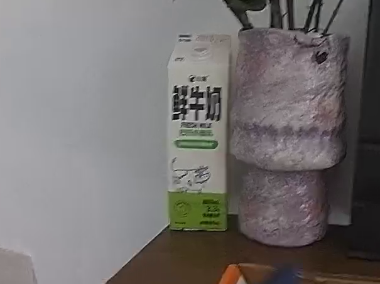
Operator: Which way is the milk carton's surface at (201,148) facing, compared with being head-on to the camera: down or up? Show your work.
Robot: Normal (right, down, forward): (-0.15, 0.18, -0.97)
Result: Down.
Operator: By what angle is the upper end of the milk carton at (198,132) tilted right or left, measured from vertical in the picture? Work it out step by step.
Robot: Ends: upper (201,34); lower (201,231)
Result: 0 deg.
